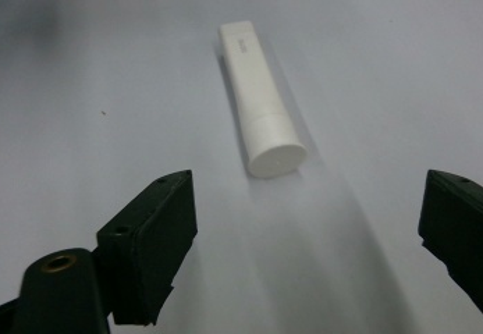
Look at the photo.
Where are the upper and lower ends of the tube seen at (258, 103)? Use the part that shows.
(233, 22) and (281, 176)

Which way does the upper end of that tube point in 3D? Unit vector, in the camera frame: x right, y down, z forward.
x=-0.20, y=-0.83, z=0.52

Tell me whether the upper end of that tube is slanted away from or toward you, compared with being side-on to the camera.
Away.

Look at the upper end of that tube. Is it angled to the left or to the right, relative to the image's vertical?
Left.

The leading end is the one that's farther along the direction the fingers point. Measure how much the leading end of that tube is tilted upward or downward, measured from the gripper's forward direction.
Up by 41°.

